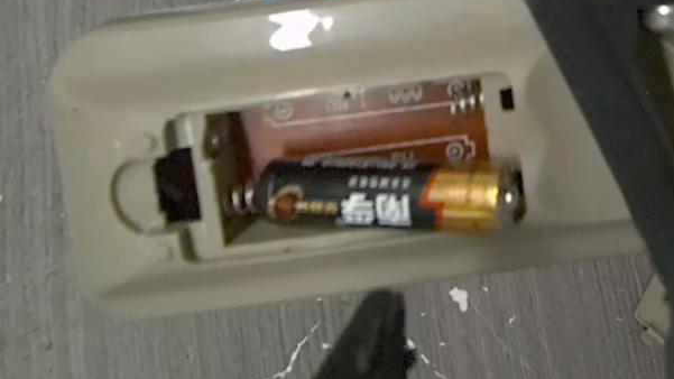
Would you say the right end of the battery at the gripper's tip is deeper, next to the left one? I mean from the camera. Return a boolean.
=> False
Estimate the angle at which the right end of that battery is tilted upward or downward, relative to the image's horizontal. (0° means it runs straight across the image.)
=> 2 degrees down.
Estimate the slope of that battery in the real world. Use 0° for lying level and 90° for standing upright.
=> 24 degrees.
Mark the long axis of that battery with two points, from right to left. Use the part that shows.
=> (524,201) and (234,189)
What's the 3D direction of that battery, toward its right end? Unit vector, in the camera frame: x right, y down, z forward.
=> x=0.92, y=0.08, z=-0.39
